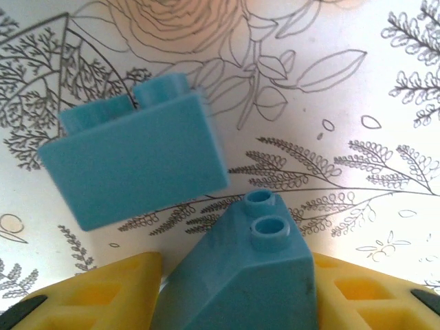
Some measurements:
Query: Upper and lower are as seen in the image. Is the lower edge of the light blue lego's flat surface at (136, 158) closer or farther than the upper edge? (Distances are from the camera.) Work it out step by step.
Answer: Normal (right, down, forward): (0.02, 0.32, -0.95)
Result: Farther.
